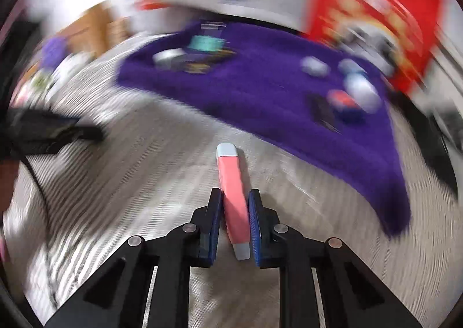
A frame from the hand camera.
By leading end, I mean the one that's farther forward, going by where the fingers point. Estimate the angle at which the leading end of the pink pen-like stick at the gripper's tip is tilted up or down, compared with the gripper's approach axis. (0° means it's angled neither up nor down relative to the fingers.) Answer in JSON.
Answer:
{"direction": "up", "degrees": 41}
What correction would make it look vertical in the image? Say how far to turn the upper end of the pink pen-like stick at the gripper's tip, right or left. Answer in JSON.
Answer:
{"turn": "right", "degrees": 9}
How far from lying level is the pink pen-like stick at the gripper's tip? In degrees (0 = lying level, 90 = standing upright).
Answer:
0°
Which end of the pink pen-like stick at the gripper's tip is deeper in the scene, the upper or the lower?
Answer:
the upper end
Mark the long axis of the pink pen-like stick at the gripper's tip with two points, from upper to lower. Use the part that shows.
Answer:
column 224, row 142 and column 243, row 259
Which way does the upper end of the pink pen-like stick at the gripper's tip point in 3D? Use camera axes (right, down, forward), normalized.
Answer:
(-0.14, -0.86, 0.49)
